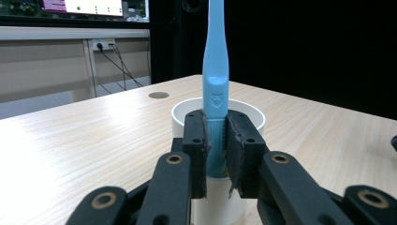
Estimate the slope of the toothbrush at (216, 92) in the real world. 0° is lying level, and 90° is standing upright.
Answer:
70°
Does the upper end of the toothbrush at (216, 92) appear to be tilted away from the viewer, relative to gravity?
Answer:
Yes
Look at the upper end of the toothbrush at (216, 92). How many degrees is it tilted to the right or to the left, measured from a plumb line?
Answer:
6° left
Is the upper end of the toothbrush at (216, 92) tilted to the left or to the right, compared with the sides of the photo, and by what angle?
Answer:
1° left
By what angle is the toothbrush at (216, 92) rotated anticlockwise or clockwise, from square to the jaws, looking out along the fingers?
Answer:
1° anticlockwise
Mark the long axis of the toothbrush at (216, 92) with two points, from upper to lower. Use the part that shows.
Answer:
(215, 0) and (216, 177)
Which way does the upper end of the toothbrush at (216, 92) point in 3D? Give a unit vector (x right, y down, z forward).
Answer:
(-0.02, -1.00, -0.08)
